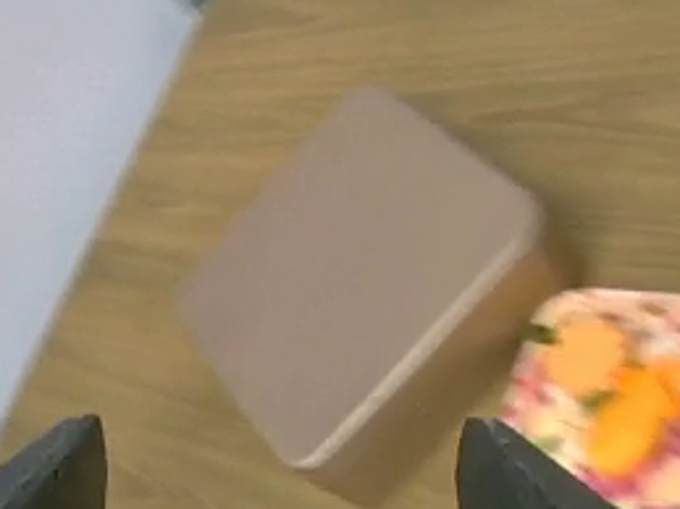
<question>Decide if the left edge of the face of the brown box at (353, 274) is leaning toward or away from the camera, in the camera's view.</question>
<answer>away from the camera</answer>
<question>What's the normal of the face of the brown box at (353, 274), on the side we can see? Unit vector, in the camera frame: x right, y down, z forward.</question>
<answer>(-0.56, -0.52, -0.64)</answer>
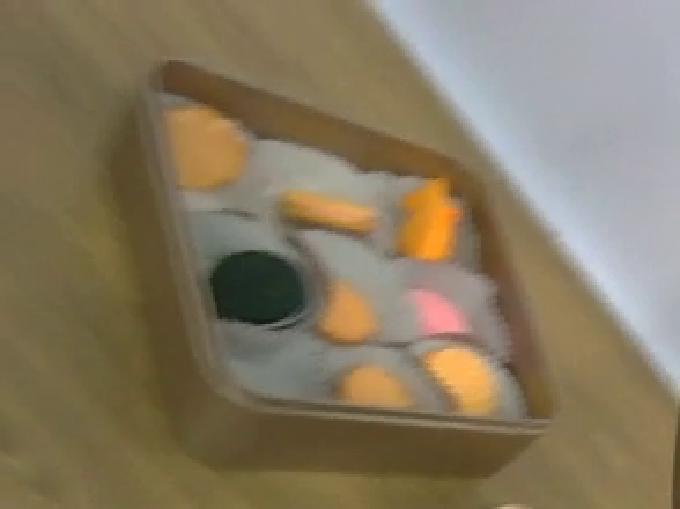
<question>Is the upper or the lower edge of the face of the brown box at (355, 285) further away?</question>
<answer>the upper edge</answer>
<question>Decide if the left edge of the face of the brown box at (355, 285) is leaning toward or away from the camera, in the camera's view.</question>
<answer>toward the camera</answer>
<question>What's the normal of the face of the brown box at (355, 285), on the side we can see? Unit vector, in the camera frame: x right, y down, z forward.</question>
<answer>(0.41, -0.63, -0.66)</answer>
